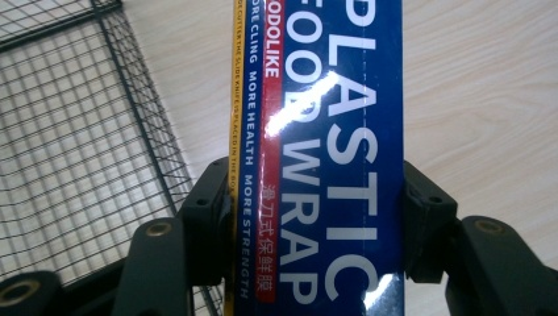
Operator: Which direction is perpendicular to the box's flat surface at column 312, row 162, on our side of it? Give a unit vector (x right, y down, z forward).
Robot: (0.08, -0.12, -0.99)
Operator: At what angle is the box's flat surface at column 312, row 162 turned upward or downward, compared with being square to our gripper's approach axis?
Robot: 24 deg upward
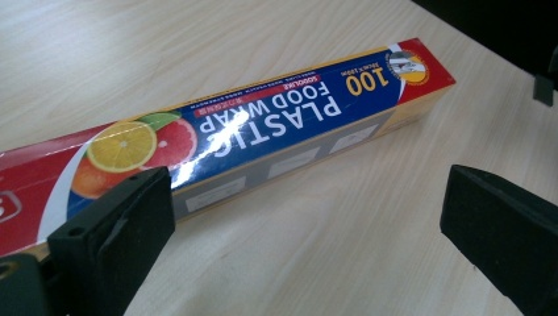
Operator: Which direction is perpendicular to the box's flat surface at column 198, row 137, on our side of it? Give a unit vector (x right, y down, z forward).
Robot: (0.21, -0.41, -0.89)
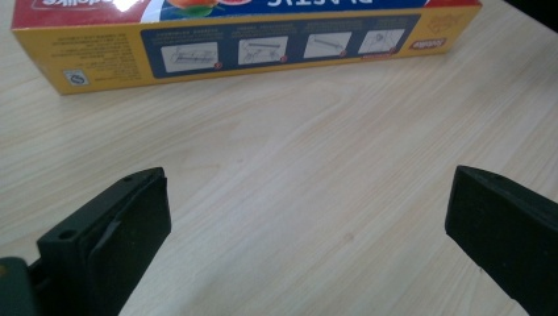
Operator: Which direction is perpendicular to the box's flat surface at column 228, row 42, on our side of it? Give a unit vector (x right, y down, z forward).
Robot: (0.30, 0.83, -0.46)
